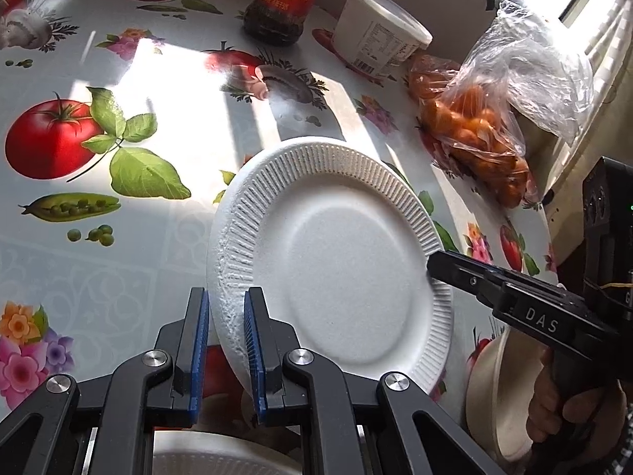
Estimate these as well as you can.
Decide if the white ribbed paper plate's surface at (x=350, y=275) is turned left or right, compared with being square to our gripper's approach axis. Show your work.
Normal (right, down, forward): (0.55, -0.34, -0.76)
Fingers: (-0.29, -0.33, 0.90)
Result: right
